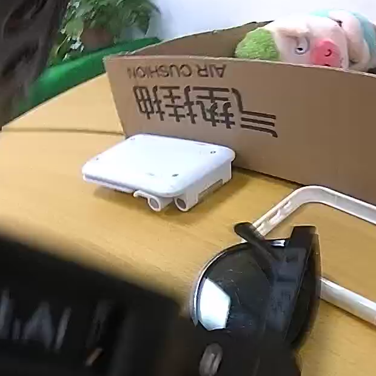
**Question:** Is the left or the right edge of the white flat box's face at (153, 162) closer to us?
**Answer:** right

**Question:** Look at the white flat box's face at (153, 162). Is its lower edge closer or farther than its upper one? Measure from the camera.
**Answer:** closer

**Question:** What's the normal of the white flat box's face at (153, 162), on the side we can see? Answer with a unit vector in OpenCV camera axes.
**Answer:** (-0.21, -0.85, -0.49)

